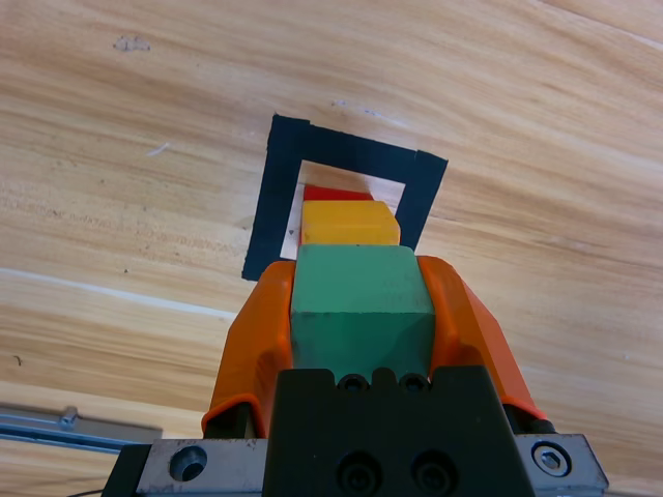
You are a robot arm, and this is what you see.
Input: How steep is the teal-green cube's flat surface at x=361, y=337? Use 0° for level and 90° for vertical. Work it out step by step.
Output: Normal (right, down, forward): (-0.03, 0.44, -0.90)
Up: (0.05, 0.40, -0.92)
Result: 5 degrees.
